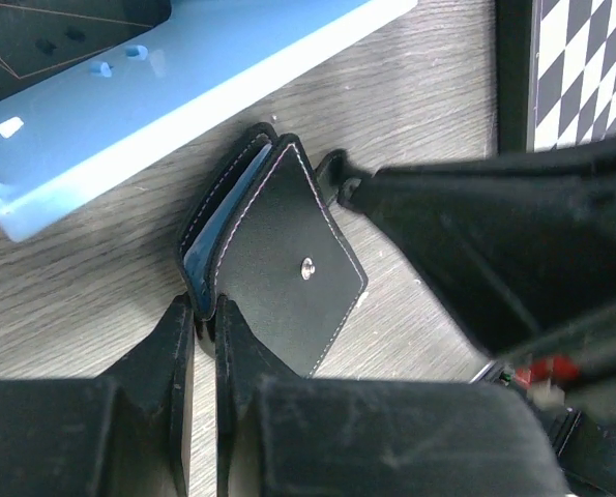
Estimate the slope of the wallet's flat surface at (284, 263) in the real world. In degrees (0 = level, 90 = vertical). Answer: 4 deg
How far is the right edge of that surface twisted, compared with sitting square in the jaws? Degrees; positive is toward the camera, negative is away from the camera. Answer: -41
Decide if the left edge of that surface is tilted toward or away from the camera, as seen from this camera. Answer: Toward
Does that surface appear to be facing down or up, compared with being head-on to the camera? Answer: Down
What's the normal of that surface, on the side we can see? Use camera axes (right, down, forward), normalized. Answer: x=0.80, y=0.27, z=-0.54
